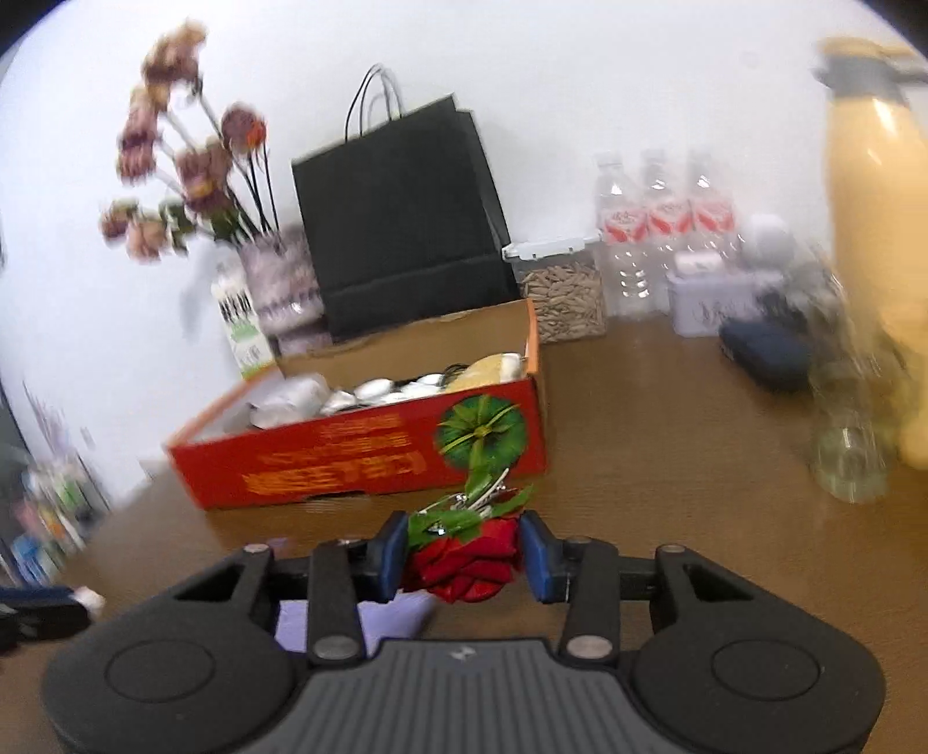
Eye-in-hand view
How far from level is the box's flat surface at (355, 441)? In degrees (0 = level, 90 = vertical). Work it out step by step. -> Normal (right, down, forward): [-0.11, 0.42, -0.90]
Up: [-0.25, -0.91, -0.34]
Result: 87 degrees
